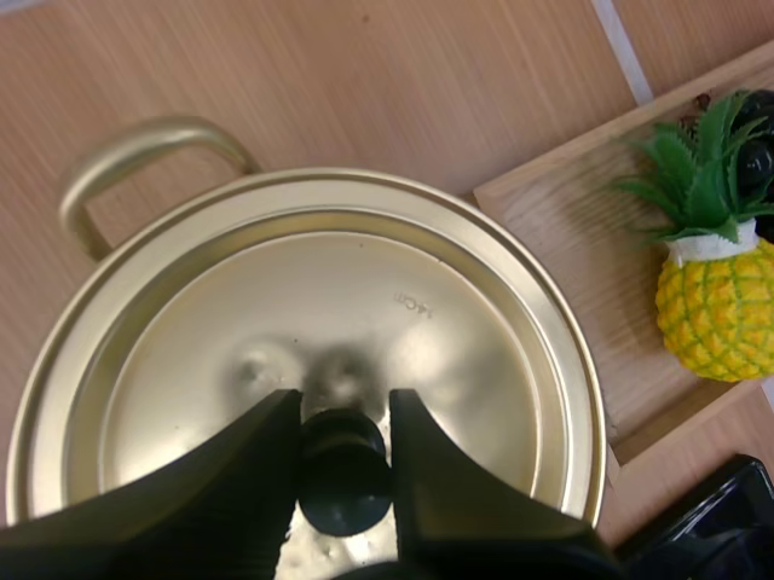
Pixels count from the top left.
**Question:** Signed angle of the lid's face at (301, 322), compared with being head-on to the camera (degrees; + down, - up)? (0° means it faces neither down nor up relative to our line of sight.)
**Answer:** 5

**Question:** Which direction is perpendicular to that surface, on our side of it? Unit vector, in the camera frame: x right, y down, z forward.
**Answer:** x=0.17, y=0.02, z=-0.99

